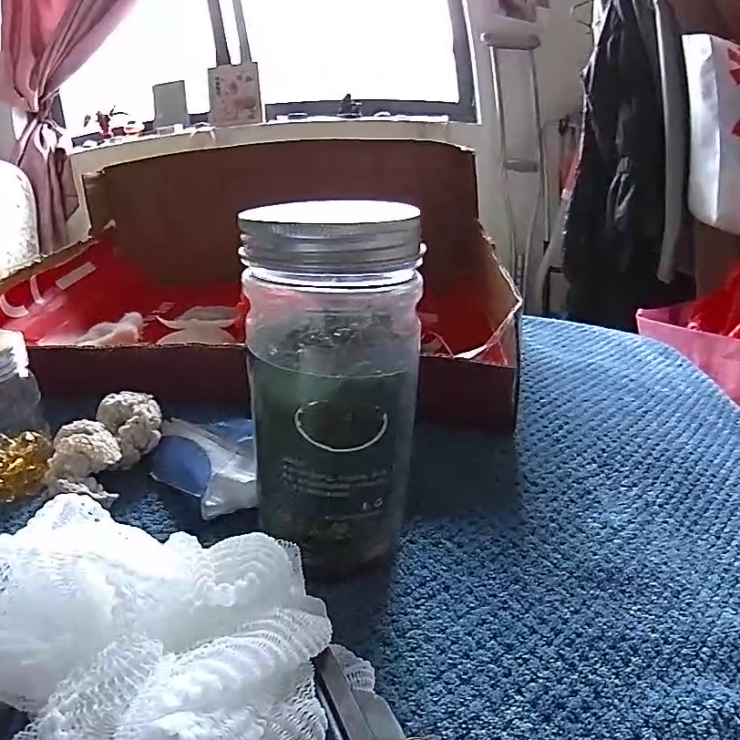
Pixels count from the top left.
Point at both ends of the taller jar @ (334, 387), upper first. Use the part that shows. (321, 201) and (333, 575)
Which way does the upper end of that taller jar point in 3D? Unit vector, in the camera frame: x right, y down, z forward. (0.01, -0.94, -0.35)
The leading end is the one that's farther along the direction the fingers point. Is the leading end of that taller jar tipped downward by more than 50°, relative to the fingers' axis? yes
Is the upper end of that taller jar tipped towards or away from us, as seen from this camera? towards us
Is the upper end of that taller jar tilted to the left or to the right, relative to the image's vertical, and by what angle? to the left by 2°
